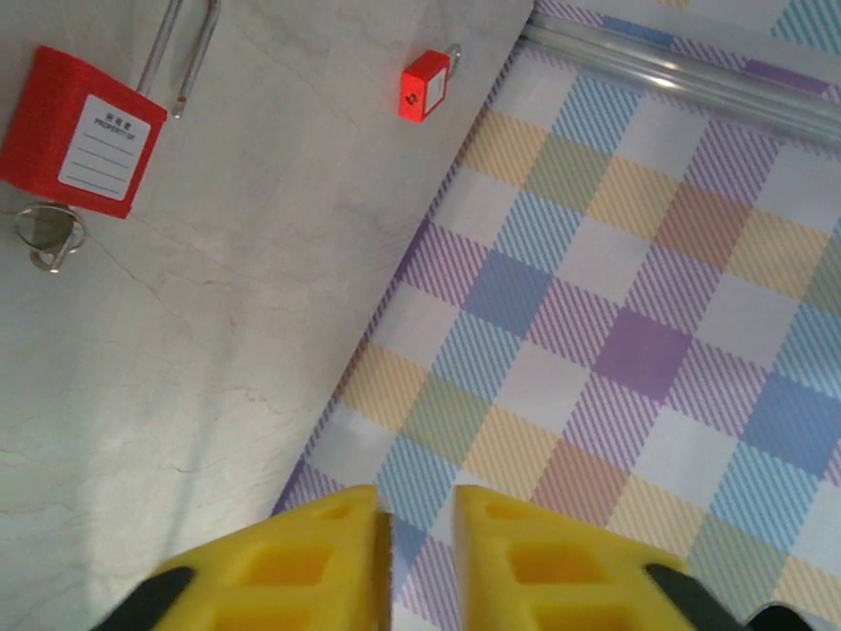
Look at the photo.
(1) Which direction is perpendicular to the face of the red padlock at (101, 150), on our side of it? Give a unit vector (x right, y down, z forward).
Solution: (0.88, 0.41, -0.23)
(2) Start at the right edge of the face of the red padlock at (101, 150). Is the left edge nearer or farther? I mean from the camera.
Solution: Nearer.
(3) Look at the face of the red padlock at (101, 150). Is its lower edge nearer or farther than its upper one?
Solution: Farther.
